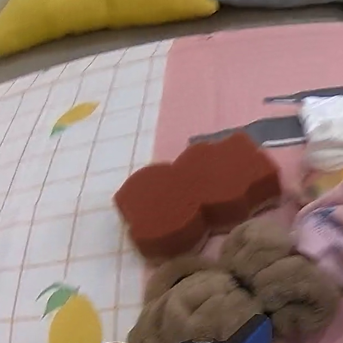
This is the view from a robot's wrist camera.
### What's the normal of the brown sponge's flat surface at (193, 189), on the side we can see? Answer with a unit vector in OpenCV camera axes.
(-0.24, -0.70, -0.67)

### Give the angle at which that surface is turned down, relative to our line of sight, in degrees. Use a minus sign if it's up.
-43

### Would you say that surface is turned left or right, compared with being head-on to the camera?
left

